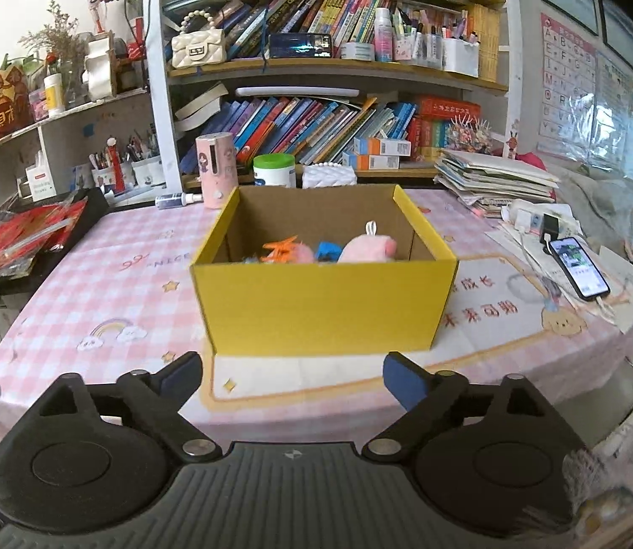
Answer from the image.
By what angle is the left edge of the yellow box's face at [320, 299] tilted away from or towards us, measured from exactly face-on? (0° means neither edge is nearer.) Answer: towards us by 4°
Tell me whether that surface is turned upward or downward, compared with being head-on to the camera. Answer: downward
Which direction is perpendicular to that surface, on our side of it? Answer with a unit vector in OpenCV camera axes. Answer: [0.04, 0.57, -0.82]
